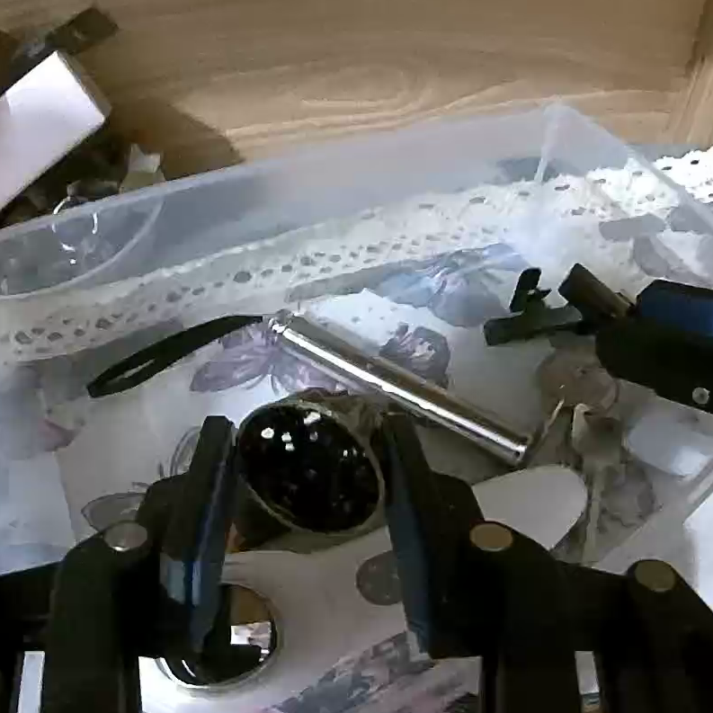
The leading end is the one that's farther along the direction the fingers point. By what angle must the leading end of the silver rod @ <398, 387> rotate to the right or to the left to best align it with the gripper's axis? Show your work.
Ends: left <267, 319>; right <529, 452>
Axis, right to left (right, down, forward): (-0.85, -0.43, 0.32)
Fingers: (-0.09, -0.37, 0.92)
Result: Turn it 57 degrees right.
